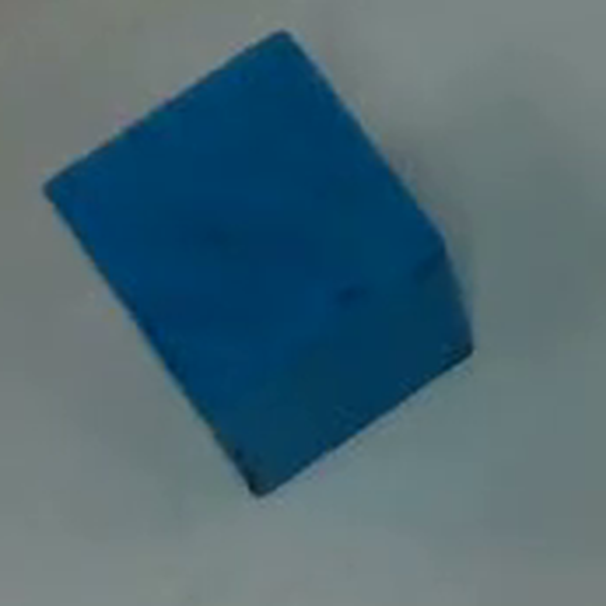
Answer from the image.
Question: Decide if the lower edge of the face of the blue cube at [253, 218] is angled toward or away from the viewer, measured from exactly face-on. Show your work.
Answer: Normal (right, down, forward): x=-0.17, y=-0.37, z=-0.91
Result: toward

